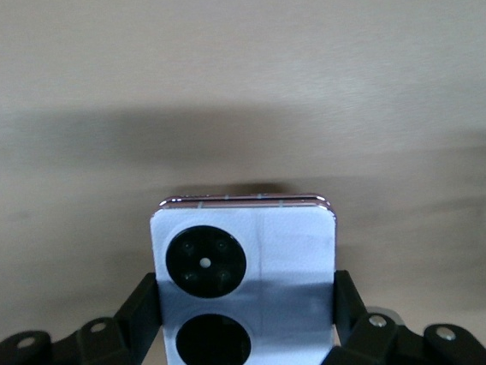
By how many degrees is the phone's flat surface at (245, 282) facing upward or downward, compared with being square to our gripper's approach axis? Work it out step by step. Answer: Normal (right, down, forward): [-0.04, 0.28, -0.96]
Fingers: [0.07, -0.18, 0.98]
Result: Down by 6°
